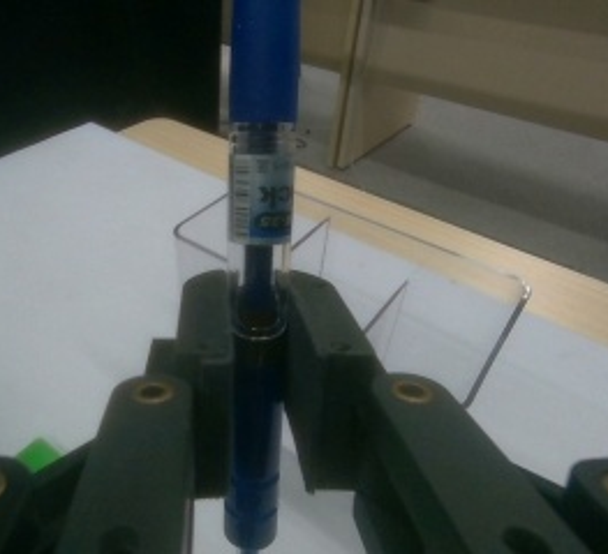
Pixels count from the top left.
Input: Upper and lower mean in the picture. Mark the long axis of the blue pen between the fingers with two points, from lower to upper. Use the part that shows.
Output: [256, 551] and [263, 0]
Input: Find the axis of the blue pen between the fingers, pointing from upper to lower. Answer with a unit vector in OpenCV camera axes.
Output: (-0.03, 0.98, 0.20)
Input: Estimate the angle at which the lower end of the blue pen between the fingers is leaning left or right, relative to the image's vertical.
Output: left by 1°
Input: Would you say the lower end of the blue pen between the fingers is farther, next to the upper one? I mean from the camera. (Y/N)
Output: Y
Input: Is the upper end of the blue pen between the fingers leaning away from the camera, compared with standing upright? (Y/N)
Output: Y
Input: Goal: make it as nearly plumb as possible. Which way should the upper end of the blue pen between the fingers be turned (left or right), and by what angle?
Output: turn it right by 4°
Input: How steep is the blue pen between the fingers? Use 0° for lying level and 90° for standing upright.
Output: 62°
